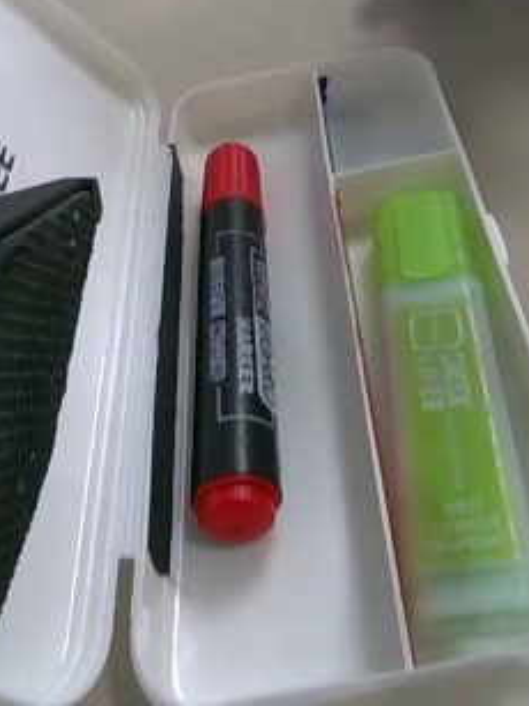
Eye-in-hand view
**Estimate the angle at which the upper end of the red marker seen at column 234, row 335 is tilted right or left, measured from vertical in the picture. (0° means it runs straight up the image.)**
1 degree left

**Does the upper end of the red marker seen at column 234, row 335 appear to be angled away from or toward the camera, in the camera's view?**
away from the camera

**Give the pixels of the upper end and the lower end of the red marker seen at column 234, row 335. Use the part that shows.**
column 231, row 143 and column 237, row 542

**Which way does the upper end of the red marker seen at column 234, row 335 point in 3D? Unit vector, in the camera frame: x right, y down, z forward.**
x=-0.04, y=-0.76, z=0.65

